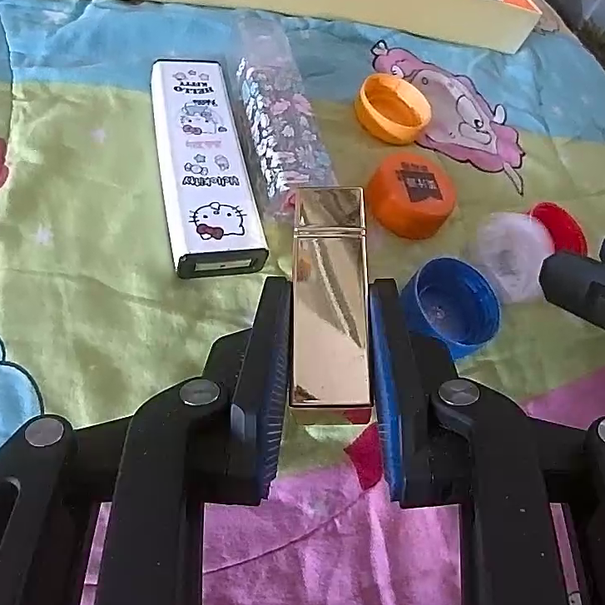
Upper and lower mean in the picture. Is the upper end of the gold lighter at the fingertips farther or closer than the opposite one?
farther
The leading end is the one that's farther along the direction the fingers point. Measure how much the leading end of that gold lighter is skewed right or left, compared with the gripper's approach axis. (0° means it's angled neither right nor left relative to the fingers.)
0 deg
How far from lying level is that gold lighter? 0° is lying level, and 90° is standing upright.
0 deg
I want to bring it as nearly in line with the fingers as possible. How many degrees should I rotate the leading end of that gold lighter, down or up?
turn it down by 31 deg
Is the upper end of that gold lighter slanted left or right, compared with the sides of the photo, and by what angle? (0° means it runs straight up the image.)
0 deg
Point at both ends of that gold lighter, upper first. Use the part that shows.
(329, 187) and (329, 422)
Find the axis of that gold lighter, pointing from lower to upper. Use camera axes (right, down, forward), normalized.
(0.03, -0.89, 0.46)
